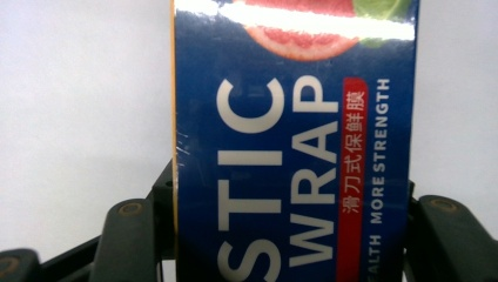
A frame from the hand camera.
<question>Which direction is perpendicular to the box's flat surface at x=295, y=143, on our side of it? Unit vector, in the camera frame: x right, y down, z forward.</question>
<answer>[-0.02, 0.09, -1.00]</answer>
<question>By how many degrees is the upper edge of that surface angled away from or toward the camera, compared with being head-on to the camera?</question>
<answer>toward by 6 deg</answer>
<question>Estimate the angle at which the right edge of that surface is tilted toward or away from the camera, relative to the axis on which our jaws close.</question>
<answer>toward by 2 deg</answer>
